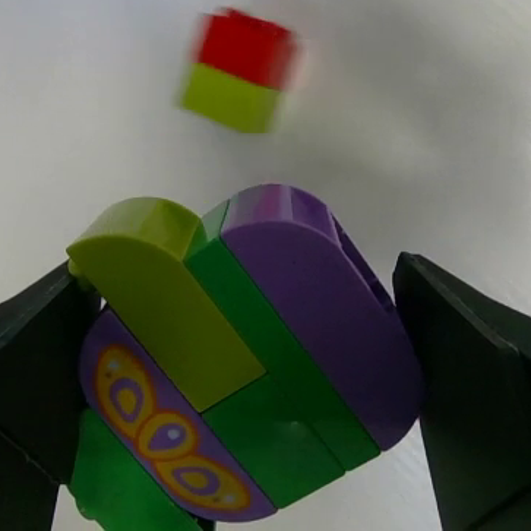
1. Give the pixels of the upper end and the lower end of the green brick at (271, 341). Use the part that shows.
(186, 229) and (365, 465)
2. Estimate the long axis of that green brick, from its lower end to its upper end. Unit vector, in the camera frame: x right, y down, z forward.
[-0.57, -0.77, -0.30]
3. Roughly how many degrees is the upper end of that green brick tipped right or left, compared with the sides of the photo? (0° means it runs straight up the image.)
37 degrees left
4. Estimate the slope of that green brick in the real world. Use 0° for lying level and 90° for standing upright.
17 degrees
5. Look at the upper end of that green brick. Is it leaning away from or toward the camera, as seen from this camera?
toward the camera
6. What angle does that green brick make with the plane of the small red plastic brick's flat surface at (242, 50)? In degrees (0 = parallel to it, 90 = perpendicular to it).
18 degrees
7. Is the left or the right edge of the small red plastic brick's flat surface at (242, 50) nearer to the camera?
the right edge
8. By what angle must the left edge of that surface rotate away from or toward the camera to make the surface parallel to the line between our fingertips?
turn it 19 degrees toward the camera
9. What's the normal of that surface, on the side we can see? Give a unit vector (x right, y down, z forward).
[-0.30, 0.20, -0.93]
